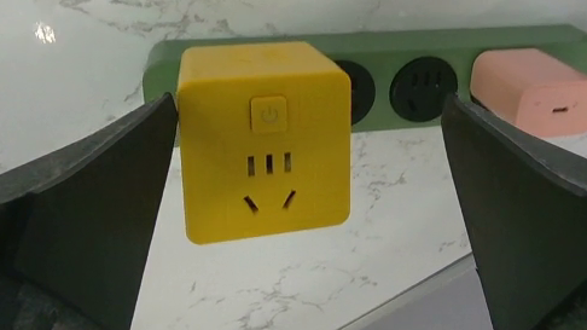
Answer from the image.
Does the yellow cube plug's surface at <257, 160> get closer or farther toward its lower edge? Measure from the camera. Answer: farther
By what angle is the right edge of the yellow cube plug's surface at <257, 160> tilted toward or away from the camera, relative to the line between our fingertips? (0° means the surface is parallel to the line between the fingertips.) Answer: 12° away from the camera
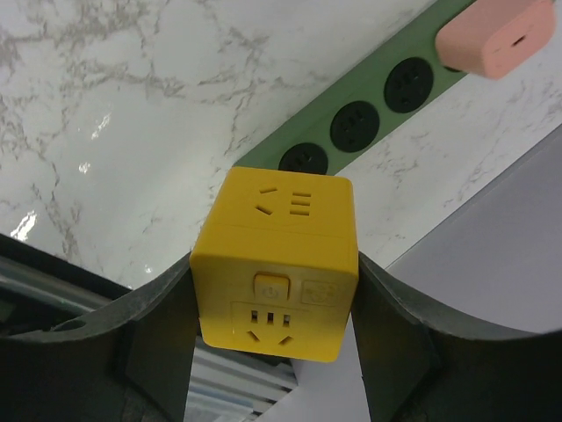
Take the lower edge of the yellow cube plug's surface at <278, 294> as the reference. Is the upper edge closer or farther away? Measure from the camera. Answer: closer
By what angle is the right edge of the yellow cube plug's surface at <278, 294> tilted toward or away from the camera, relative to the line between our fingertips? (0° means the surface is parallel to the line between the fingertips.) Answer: 6° toward the camera
